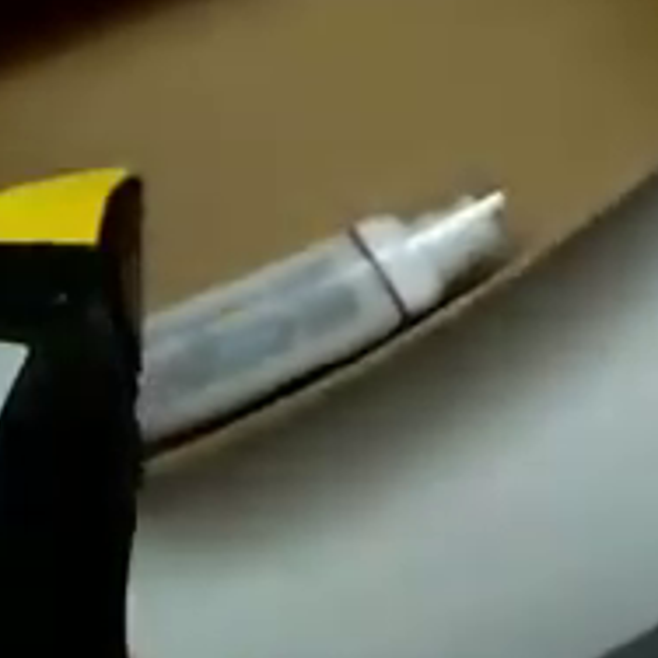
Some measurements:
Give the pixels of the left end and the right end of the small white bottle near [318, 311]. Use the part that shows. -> [118, 394] and [511, 208]
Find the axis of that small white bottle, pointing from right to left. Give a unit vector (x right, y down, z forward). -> (-0.87, 0.47, -0.14)
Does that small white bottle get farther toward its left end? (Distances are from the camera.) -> no
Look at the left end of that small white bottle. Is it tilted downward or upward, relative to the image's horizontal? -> down
